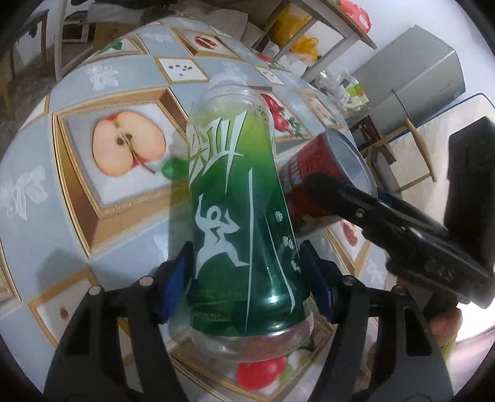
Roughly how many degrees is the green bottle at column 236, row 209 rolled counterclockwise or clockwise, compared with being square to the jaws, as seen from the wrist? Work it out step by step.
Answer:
Ends: upper column 226, row 80; lower column 251, row 337
Axis, lower to upper (right, down, forward): x=-0.11, y=-0.92, z=0.37
Fingers: x=-0.01, y=-0.28, z=0.96
Result: 8° counterclockwise
